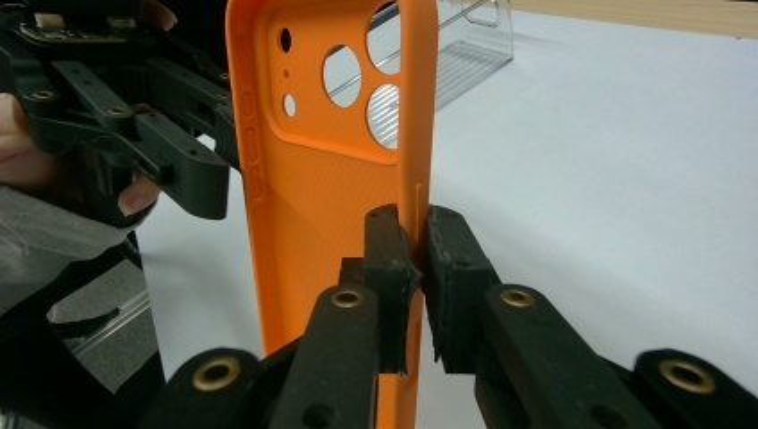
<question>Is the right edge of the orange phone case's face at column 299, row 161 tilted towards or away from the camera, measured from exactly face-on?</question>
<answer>towards the camera</answer>
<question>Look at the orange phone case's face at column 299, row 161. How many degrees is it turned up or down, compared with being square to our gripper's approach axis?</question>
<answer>up by 5°</answer>
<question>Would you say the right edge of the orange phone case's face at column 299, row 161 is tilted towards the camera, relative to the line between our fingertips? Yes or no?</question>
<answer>yes</answer>
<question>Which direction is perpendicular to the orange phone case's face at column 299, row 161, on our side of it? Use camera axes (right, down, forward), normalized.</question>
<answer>[-0.48, 0.20, -0.86]</answer>
